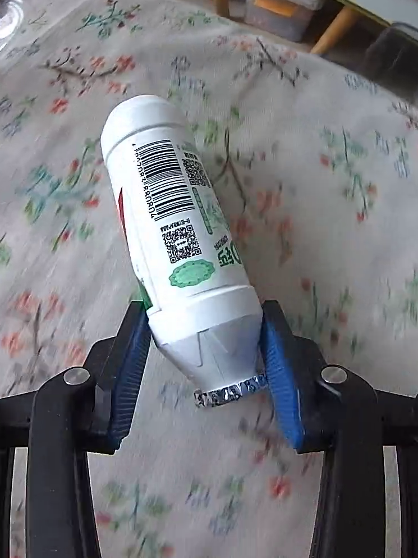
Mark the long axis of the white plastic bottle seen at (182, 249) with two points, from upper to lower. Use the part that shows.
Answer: (137, 96) and (232, 400)
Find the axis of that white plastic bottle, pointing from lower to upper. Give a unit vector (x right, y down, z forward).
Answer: x=-0.31, y=-0.94, z=0.15
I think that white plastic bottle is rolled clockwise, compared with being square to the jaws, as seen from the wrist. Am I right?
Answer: no
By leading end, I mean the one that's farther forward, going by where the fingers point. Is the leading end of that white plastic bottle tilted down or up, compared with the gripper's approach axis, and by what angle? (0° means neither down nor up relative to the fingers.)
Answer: up by 56°
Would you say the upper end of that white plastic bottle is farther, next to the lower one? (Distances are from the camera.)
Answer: yes
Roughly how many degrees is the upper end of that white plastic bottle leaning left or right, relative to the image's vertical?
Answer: left by 17°
